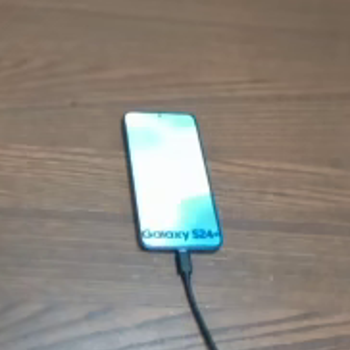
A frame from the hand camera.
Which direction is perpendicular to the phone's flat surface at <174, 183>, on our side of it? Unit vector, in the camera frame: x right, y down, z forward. [0.24, -0.60, -0.76]
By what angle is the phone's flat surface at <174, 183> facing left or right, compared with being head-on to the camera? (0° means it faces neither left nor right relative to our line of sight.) 17 degrees right
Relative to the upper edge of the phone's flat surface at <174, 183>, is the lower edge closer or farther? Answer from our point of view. closer
